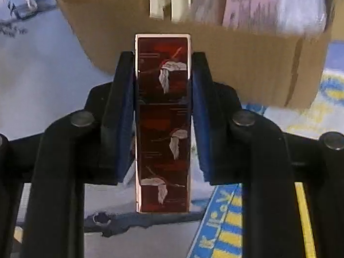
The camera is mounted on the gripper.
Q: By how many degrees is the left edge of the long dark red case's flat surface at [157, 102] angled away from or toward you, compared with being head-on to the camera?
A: Away from me by 3 degrees.
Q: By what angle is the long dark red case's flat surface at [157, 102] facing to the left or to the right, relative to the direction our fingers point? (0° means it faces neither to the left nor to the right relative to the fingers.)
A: To the left by 3 degrees.
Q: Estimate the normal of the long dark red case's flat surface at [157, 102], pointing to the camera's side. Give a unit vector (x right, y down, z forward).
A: x=0.00, y=0.11, z=-0.99
